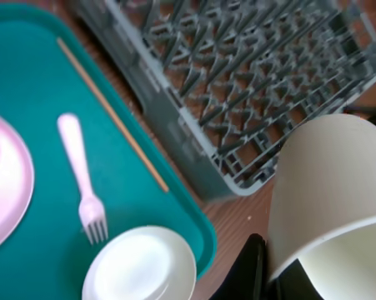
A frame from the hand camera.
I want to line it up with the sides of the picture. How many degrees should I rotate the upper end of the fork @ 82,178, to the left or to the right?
turn it 15 deg right

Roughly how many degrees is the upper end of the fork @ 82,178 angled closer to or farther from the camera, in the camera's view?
7 deg farther

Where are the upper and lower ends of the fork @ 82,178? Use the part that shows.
65,113 and 100,242

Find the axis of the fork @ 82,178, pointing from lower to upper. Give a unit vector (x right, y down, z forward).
[-0.27, -0.96, 0.12]

